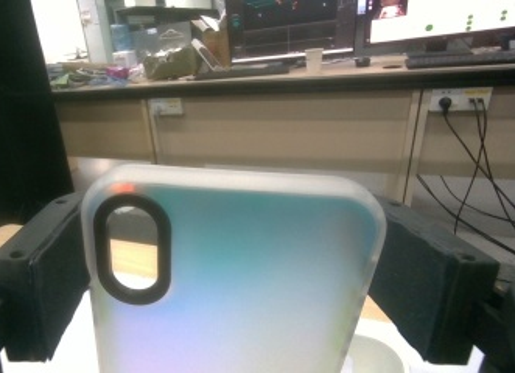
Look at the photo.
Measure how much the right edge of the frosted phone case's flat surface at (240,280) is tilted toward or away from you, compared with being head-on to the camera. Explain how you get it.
Normal (right, down, forward): [0.12, 0.35, -0.93]
Result: Away by 5°.
